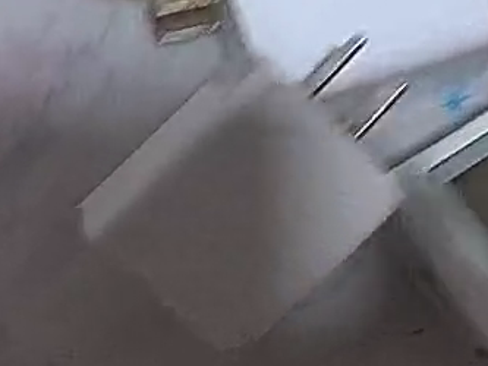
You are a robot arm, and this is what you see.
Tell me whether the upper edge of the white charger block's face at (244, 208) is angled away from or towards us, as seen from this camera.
towards us
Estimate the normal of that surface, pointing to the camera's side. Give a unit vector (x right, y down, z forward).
x=-0.05, y=0.16, z=-0.99
